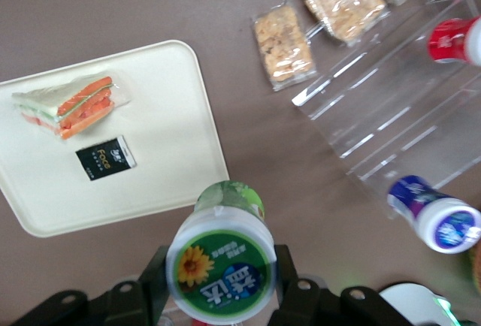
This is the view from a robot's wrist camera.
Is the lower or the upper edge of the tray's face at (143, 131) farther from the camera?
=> Lower.
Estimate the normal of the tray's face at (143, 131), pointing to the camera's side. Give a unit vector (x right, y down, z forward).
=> [0.02, 0.35, -0.94]
